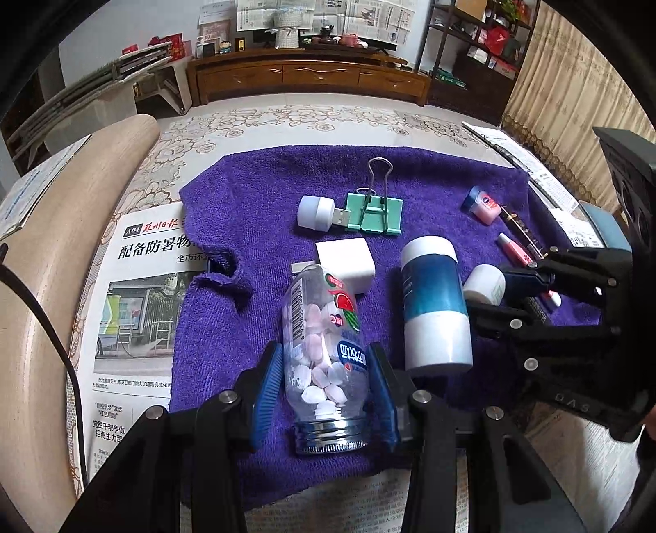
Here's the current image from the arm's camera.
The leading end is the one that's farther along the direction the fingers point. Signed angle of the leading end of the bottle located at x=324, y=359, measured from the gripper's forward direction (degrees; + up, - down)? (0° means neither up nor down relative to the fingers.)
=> 46
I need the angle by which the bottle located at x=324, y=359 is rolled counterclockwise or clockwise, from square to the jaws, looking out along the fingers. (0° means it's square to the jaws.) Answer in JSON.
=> {"direction": "counterclockwise", "degrees": 7}
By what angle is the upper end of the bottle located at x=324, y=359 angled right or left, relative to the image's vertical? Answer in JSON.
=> {"direction": "left", "degrees": 6}
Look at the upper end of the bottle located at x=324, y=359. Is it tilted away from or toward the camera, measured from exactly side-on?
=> away
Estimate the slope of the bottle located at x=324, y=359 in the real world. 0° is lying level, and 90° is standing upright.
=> 2°
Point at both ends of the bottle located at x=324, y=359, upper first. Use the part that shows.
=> x=315, y=264 and x=334, y=452
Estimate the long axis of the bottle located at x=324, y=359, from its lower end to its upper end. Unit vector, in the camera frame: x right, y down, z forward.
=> x=-0.10, y=-0.84, z=0.53
